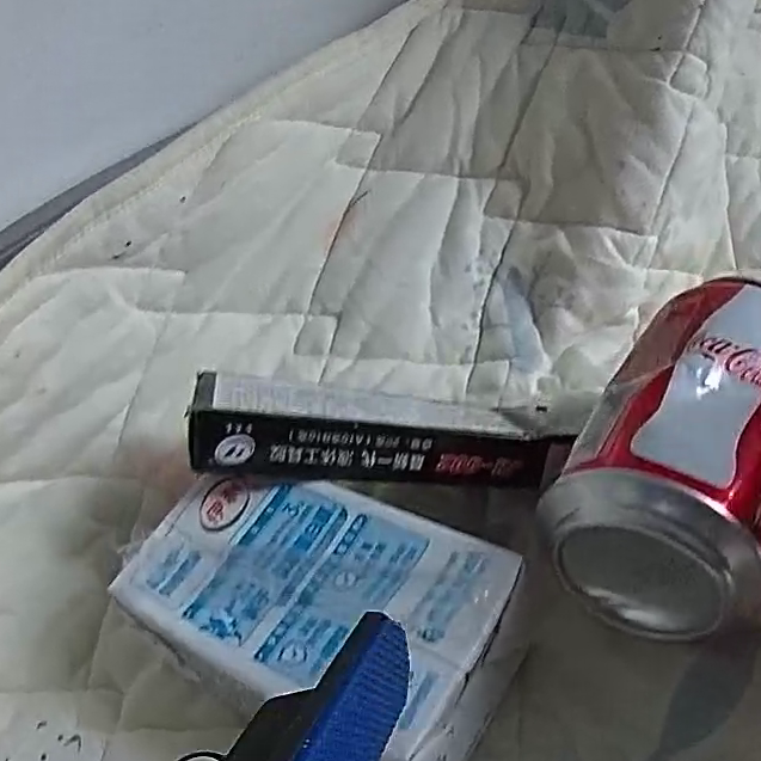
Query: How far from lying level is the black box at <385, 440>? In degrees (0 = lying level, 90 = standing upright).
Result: 23 deg
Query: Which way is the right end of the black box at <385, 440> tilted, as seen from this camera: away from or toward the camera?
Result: away
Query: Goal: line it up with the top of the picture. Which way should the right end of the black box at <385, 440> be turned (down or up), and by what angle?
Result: turn it 5 deg up
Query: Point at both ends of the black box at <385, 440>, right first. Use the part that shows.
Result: <585, 456> and <187, 422>
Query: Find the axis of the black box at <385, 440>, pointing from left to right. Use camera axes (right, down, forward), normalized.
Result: [0.98, 0.11, 0.16]
